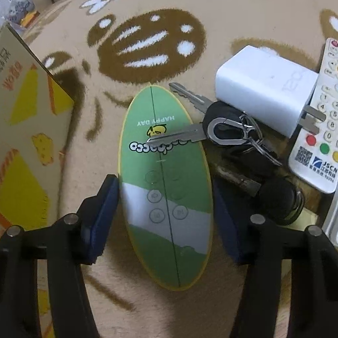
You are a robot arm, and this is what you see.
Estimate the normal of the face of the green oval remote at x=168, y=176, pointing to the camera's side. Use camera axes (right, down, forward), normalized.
(-0.09, -0.34, -0.94)

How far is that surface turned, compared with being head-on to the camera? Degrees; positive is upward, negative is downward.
18

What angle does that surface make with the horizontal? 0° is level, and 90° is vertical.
9°

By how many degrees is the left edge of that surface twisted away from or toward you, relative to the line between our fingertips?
away by 7°

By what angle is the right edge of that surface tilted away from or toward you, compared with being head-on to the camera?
toward by 6°

